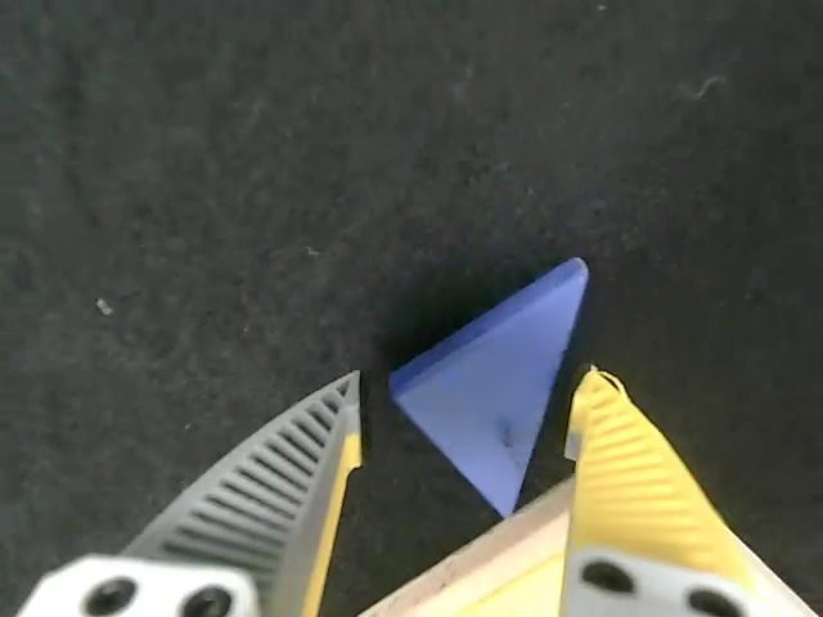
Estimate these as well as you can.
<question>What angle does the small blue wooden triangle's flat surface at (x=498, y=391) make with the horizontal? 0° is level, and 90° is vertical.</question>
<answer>2°</answer>
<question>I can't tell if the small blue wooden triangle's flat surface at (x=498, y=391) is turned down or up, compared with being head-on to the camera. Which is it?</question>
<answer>Down</answer>
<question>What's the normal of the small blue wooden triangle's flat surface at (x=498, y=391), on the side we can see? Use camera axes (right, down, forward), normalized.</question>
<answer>x=0.05, y=0.46, z=-0.89</answer>
